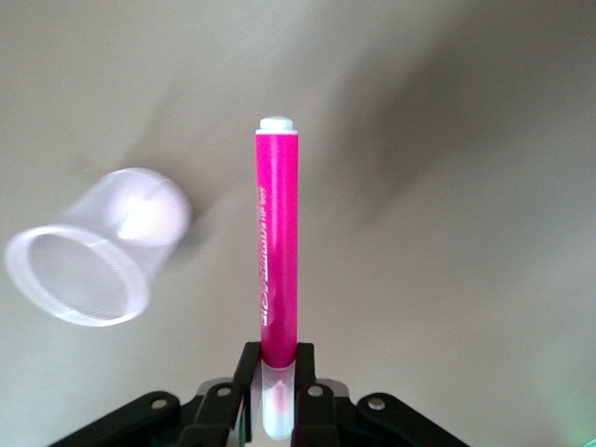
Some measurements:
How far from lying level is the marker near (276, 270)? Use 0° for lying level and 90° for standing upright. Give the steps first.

Ends: upper (274, 116); lower (279, 439)
Axis, lower to upper (right, down, forward): (0.00, -0.97, -0.25)
Up: (-0.11, 0.56, -0.82)
Result: 20°

